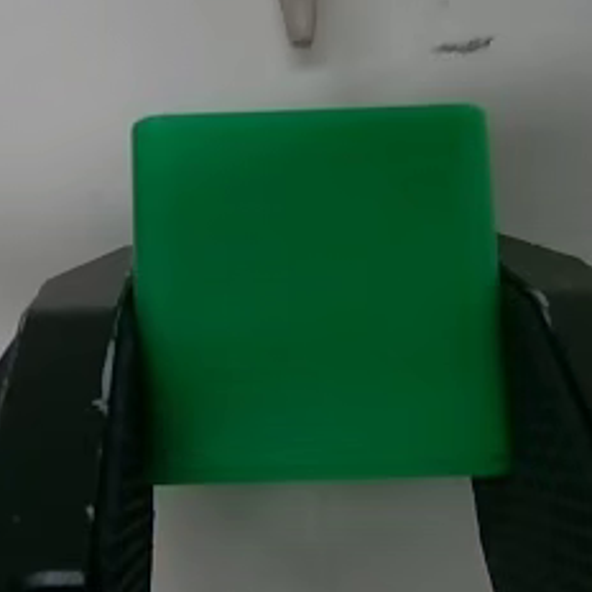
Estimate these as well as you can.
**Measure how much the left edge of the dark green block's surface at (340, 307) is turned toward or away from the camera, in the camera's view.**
5° toward

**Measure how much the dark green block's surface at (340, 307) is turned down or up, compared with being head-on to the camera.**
3° up

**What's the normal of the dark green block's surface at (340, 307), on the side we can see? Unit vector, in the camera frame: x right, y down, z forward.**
x=0.04, y=-0.06, z=-1.00

